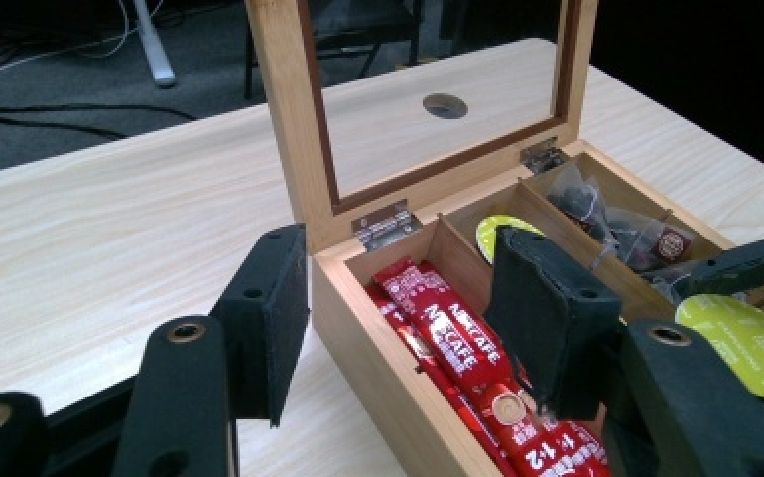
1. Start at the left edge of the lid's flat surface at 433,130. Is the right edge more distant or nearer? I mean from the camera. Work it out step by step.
Normal (right, down, forward): (0.56, 0.24, -0.79)
Result: More distant.
